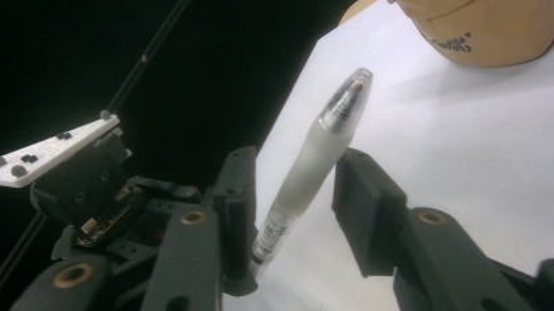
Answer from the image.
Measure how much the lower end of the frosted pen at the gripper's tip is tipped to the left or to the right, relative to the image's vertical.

Left by 31 degrees.

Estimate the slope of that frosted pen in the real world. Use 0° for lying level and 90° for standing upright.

16 degrees.

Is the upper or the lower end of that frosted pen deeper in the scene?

Lower.

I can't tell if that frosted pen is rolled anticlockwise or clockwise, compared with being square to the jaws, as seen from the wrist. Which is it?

Clockwise.

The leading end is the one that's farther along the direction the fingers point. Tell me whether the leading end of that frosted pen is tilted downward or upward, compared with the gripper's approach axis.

Down.

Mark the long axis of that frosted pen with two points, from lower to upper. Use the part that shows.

(252, 265) and (370, 71)

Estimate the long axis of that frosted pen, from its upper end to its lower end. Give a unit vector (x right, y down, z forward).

x=-0.34, y=0.71, z=0.62

